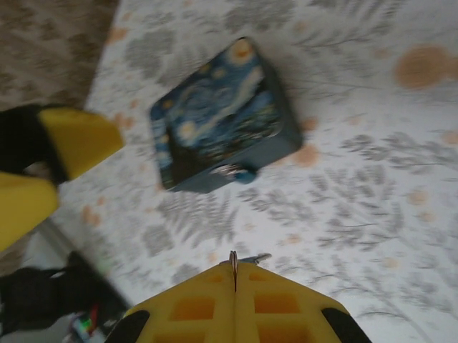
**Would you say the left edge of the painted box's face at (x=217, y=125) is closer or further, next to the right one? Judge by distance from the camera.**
Further.

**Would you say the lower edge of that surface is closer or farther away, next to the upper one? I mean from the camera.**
Closer.

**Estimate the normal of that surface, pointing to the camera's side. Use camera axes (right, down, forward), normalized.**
(-0.56, -0.13, -0.82)

